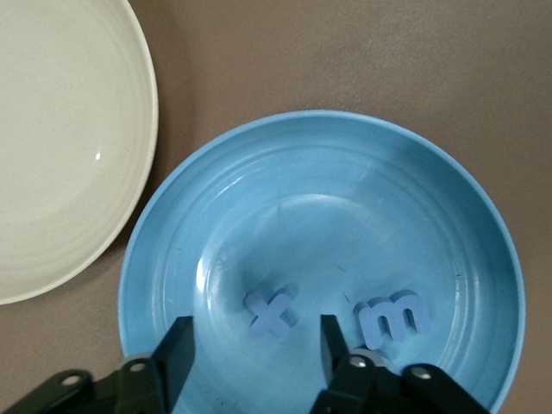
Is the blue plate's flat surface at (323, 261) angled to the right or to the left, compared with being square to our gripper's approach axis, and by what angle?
4° left
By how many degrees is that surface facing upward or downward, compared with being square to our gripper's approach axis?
3° up
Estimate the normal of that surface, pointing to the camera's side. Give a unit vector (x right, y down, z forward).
x=-0.07, y=0.07, z=-1.00
